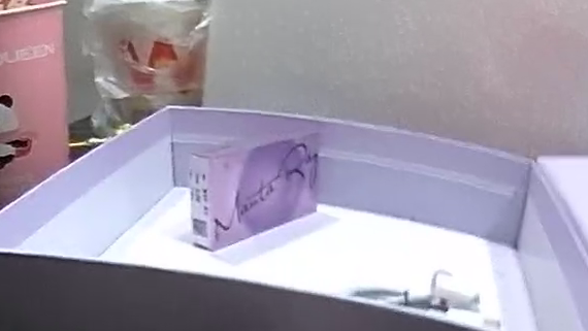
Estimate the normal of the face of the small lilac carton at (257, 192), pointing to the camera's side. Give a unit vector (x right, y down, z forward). x=0.79, y=0.22, z=-0.57
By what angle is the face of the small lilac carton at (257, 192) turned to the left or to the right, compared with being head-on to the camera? right by 51 deg
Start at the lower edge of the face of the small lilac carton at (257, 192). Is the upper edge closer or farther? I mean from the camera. closer
